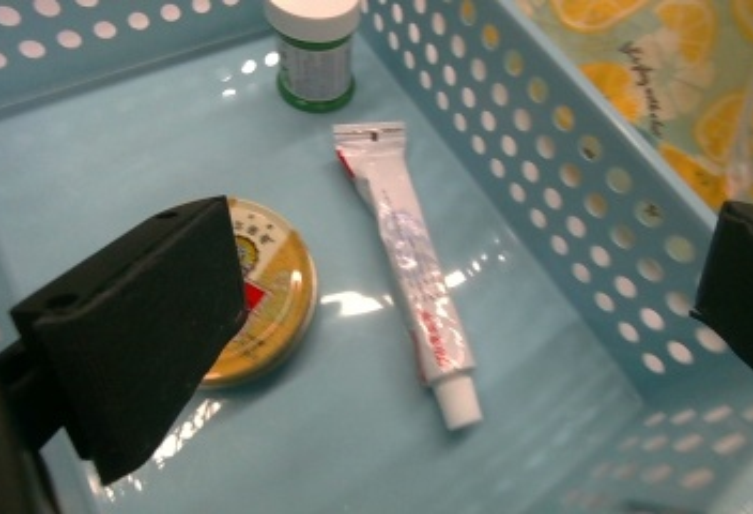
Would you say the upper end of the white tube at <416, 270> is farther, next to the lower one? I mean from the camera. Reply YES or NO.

YES

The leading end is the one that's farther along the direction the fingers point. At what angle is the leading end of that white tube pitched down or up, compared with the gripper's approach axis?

up by 46°

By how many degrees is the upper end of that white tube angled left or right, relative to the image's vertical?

left by 19°

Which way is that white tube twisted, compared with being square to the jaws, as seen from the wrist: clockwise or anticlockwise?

anticlockwise

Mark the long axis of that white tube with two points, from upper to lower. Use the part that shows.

<362, 117> and <470, 425>

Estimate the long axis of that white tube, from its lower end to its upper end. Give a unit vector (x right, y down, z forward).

x=-0.26, y=-0.85, z=0.46

